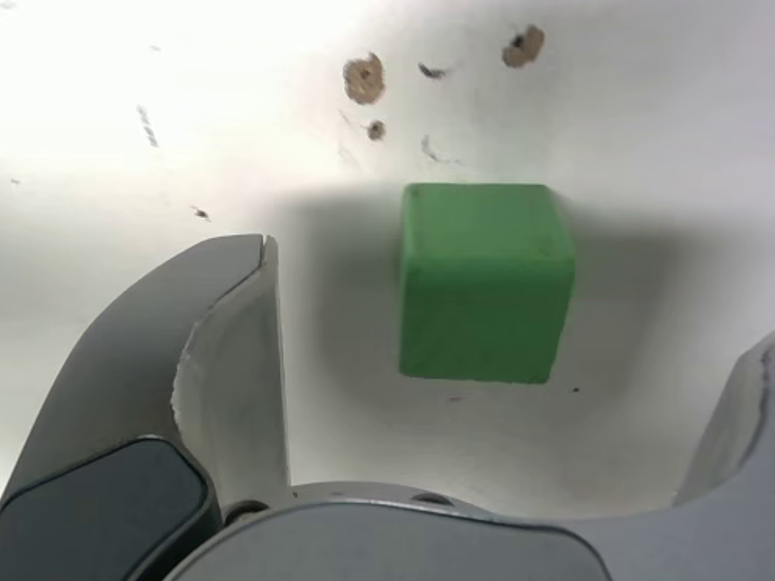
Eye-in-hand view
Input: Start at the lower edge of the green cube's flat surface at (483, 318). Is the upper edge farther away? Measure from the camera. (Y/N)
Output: N
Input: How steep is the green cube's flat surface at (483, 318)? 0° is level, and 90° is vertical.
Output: 2°
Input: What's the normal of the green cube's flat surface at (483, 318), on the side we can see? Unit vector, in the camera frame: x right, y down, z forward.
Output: (-0.01, 0.54, -0.84)
